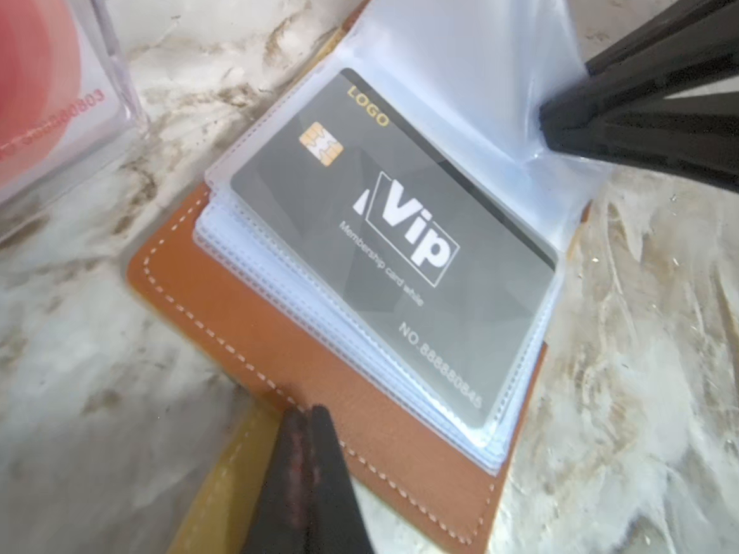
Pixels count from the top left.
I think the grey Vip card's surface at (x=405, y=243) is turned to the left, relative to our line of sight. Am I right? no
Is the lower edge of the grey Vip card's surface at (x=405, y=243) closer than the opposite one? yes
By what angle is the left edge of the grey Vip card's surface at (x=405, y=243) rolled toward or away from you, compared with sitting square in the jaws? toward by 14°
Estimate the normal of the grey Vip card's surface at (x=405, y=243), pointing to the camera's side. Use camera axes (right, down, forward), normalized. [0.39, -0.18, -0.90]
